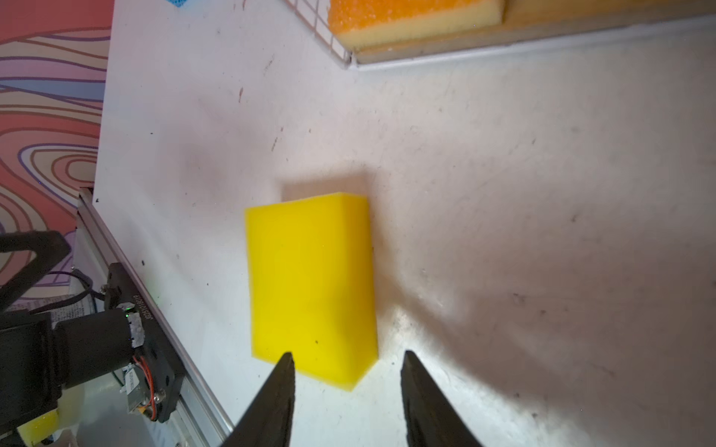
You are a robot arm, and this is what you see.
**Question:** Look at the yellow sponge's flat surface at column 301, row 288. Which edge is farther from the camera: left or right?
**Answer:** Left

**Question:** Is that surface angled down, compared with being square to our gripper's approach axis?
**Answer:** No

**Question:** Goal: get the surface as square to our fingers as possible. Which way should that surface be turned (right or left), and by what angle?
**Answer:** Turn it 35° right

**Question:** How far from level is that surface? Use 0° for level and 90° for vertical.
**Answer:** 1°

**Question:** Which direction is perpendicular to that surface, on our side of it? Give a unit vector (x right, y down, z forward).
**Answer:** [-0.47, 0.01, -0.88]

